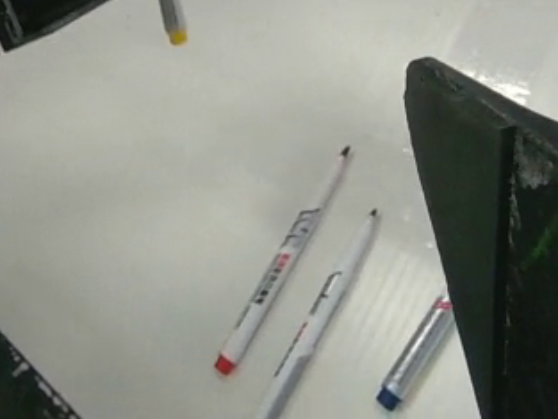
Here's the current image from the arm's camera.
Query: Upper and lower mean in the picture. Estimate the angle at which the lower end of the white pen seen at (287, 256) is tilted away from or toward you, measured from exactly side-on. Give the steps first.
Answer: Ends: lower (220, 372); upper (350, 148)
Axis, upper to lower (right, down, forward): [-0.53, 0.85, -0.08]
Result: 2° toward me
